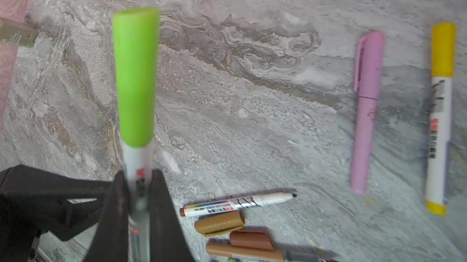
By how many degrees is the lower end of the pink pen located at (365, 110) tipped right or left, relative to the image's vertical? 5° left.
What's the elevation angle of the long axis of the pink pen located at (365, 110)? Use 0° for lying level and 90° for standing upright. 1°.
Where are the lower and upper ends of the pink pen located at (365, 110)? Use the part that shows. (358, 193) and (371, 31)
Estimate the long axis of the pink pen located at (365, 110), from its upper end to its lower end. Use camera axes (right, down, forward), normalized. x=-0.18, y=0.97, z=0.15
